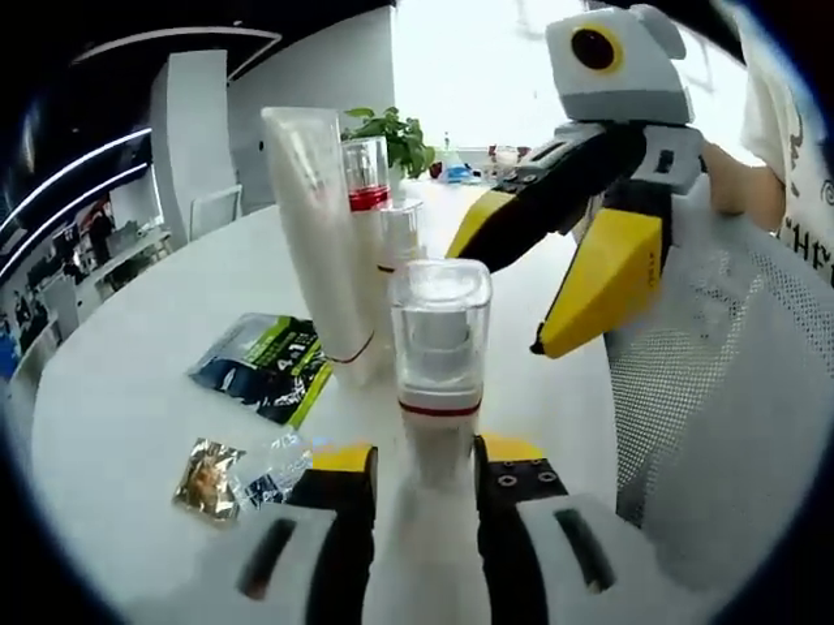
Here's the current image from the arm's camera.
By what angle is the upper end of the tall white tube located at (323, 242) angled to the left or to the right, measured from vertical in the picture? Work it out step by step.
Ends: upper (298, 99); lower (365, 383)
Result: 13° left
